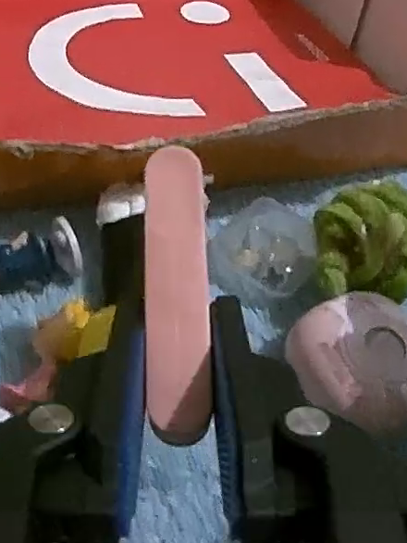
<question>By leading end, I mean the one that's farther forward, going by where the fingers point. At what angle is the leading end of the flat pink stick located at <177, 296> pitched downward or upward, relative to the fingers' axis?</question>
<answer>48 degrees up.</answer>
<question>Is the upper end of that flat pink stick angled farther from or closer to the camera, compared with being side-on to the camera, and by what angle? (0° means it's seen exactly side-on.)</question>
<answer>15 degrees farther.</answer>
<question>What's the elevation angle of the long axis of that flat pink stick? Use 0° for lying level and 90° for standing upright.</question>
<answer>22 degrees.</answer>
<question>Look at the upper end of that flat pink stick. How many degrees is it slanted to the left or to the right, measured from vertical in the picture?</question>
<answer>1 degree left.</answer>
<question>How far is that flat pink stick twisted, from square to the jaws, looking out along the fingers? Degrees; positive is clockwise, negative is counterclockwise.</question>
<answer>-1</answer>
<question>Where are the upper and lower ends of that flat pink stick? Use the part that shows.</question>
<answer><175, 146> and <180, 446></answer>
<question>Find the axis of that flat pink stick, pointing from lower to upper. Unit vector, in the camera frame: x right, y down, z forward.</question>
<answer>(-0.03, -0.96, 0.28)</answer>
